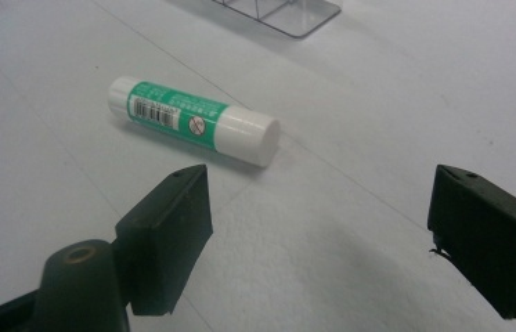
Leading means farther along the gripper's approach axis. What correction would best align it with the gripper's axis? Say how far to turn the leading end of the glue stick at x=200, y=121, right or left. Turn it 71 deg right.
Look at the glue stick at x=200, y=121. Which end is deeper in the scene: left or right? Left.
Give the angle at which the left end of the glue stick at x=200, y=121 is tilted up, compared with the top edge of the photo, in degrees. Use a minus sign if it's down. 17
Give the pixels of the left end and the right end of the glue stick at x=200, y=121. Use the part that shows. x=108, y=93 and x=278, y=144
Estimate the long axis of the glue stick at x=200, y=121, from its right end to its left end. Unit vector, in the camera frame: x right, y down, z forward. x=-0.90, y=-0.30, z=0.33
